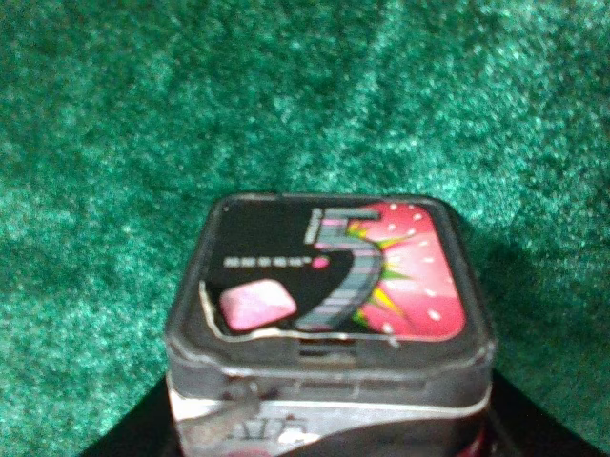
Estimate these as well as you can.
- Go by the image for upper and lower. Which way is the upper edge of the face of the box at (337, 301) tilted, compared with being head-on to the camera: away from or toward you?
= away
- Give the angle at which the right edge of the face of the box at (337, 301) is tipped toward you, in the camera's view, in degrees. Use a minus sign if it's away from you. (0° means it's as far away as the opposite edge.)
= -3
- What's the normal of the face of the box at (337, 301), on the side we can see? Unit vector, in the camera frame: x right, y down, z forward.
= (0.00, -0.79, -0.62)
